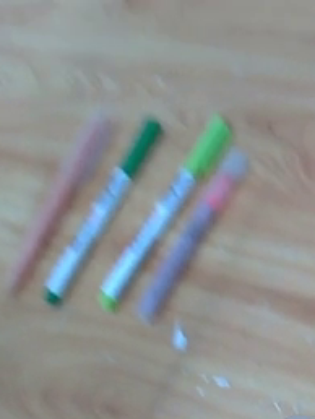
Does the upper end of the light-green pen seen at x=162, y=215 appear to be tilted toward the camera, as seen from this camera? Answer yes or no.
No
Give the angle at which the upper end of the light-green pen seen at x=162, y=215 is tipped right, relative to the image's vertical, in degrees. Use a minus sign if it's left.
35
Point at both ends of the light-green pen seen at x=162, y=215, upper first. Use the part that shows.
x=227, y=122 and x=100, y=305
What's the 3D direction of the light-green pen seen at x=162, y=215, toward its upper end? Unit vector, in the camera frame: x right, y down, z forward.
[0.57, -0.80, 0.17]
